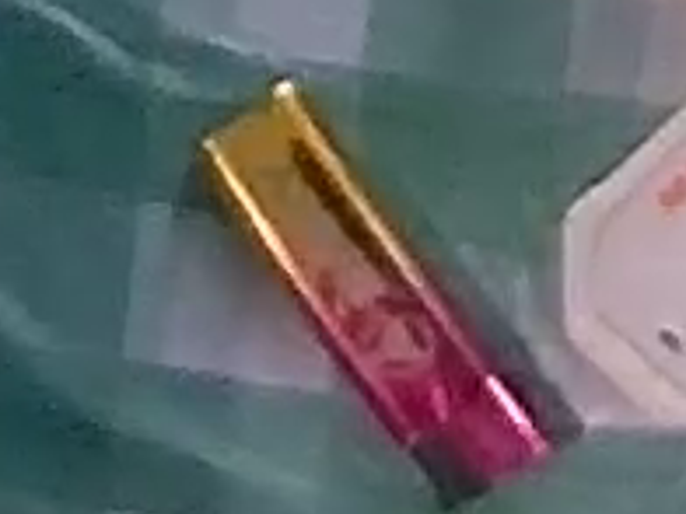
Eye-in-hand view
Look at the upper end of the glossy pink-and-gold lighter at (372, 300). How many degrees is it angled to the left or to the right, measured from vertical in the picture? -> To the left by 38°
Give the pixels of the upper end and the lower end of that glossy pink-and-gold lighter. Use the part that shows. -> (232, 115) and (518, 480)
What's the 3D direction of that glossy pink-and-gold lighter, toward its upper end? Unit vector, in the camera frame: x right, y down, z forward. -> x=-0.58, y=-0.81, z=0.01
